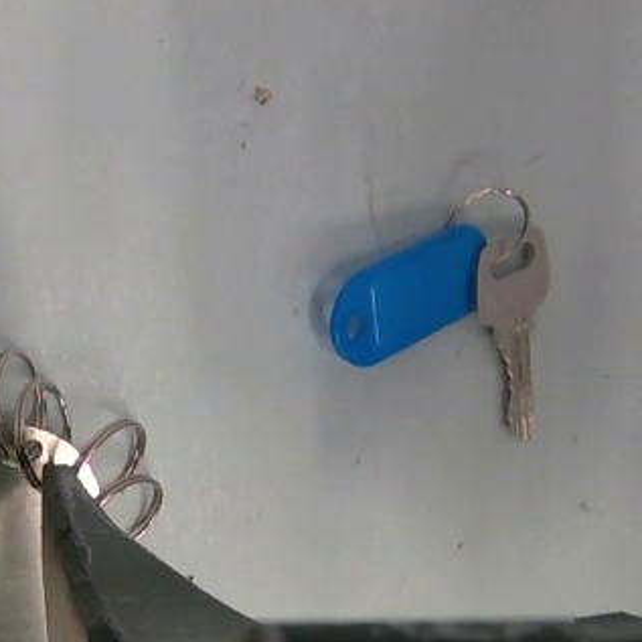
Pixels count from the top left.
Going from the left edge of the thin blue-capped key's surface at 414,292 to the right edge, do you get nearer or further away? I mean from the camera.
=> Further away.
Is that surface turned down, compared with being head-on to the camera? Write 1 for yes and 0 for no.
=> 1
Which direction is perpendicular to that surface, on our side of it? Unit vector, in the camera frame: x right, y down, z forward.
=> [0.69, 0.16, -0.70]
